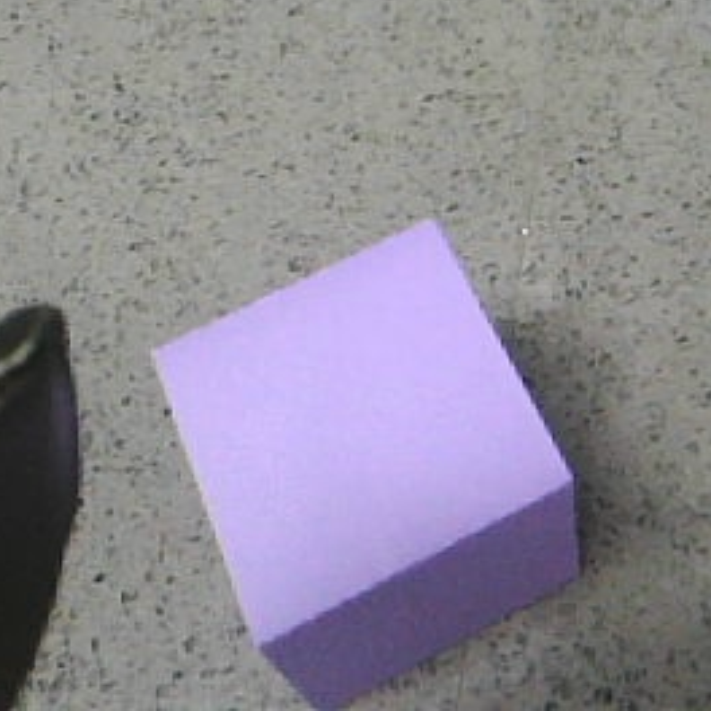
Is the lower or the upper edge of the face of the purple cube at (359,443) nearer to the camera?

lower

